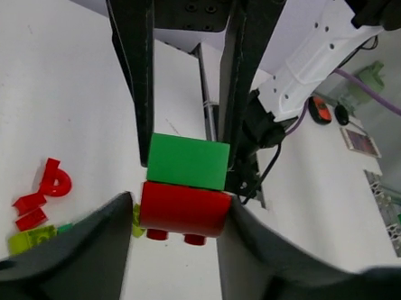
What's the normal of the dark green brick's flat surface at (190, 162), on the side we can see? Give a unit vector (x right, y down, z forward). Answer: [0.13, -0.01, -0.99]
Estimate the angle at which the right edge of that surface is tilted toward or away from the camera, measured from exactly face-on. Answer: 6° away.
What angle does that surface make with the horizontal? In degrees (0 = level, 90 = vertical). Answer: 43°.
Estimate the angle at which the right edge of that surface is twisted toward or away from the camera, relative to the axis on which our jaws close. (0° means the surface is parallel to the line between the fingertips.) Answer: 6° away.
